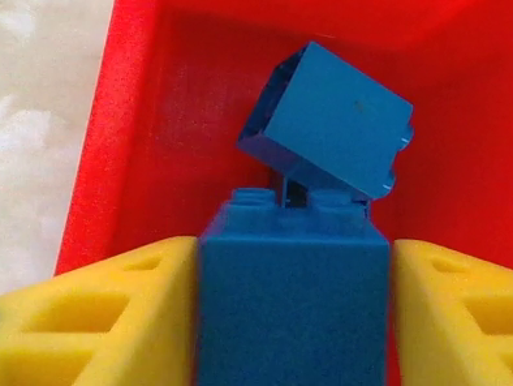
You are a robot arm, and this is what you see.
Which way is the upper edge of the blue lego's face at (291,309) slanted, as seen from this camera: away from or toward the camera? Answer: toward the camera
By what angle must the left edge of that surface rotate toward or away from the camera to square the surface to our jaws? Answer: turn it 4° away from the camera
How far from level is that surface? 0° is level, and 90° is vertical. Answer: 16°
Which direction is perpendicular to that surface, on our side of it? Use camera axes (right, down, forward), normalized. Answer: [0.00, 0.14, -0.99]
